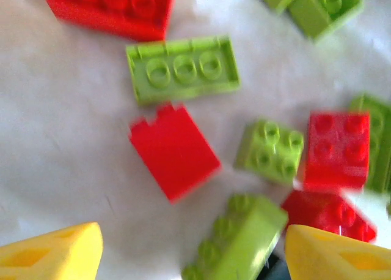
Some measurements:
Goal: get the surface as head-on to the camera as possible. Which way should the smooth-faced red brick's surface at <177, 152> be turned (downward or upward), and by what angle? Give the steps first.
Normal (right, down, forward): [0.16, -0.13, -0.98]
Result: turn it down by 5 deg
